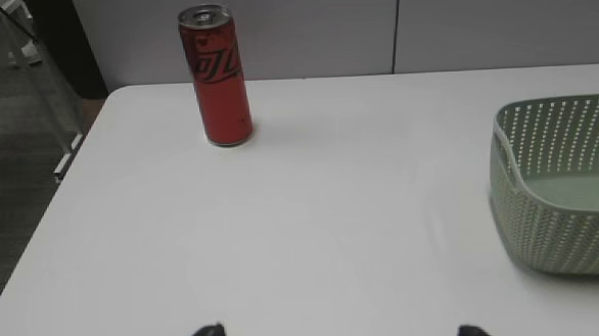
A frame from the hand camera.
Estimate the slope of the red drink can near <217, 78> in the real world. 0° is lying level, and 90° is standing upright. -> 87°
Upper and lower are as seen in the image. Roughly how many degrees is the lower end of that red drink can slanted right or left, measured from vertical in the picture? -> 13° right
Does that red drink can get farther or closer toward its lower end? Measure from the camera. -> Farther
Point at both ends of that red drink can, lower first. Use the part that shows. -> <232, 145> and <201, 5>
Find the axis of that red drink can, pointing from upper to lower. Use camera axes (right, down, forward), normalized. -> (0.08, 0.77, 0.63)
